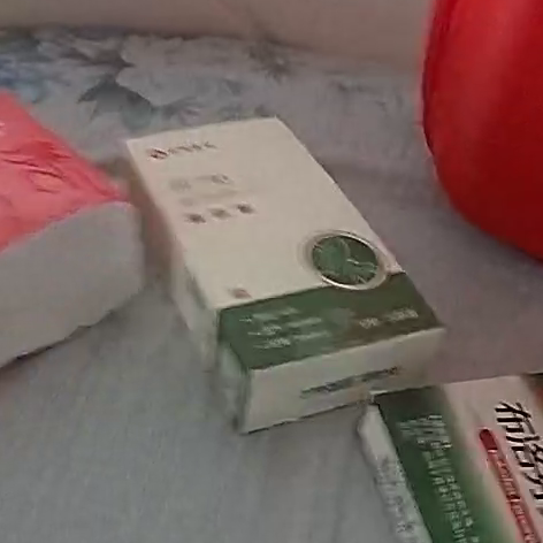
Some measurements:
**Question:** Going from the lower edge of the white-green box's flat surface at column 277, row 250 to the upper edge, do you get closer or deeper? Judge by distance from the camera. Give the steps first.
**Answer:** Normal (right, down, forward): [0.11, -0.71, -0.69]
Result: deeper

